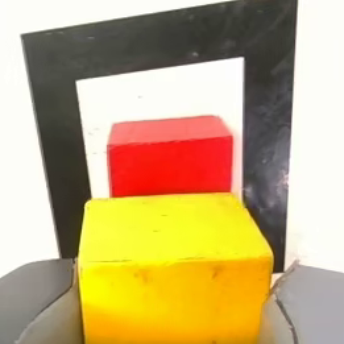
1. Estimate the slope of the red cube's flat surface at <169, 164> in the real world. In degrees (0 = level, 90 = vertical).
2°
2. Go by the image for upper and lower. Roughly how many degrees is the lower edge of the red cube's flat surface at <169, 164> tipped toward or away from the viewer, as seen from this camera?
away from the viewer by 12°
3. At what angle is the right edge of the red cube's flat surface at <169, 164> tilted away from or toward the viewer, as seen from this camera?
away from the viewer by 4°
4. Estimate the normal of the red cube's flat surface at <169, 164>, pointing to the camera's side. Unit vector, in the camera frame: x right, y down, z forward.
x=0.07, y=0.23, z=-0.97
